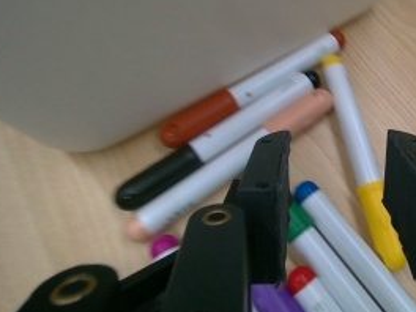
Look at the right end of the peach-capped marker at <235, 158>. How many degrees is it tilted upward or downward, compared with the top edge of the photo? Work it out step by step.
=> Ends: right <327, 90>; left <129, 237>
Result: 36° up
